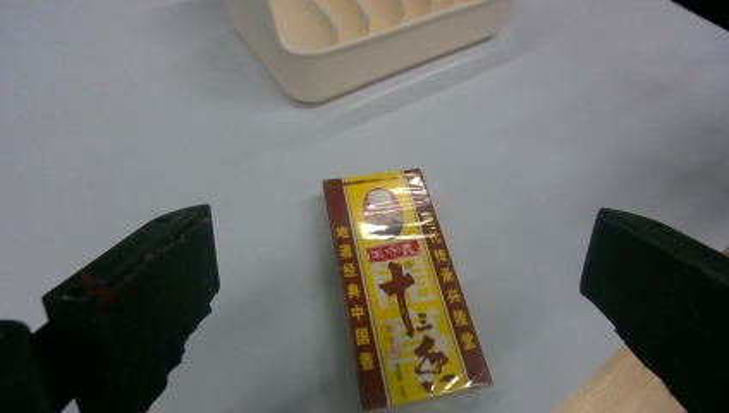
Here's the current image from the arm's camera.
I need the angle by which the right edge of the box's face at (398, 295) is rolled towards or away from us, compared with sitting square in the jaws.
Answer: Away by 4 degrees
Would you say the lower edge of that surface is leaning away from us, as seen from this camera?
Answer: No
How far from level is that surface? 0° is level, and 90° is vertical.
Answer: 0 degrees
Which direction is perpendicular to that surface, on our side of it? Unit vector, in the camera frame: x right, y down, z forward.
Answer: x=0.06, y=-0.53, z=-0.85
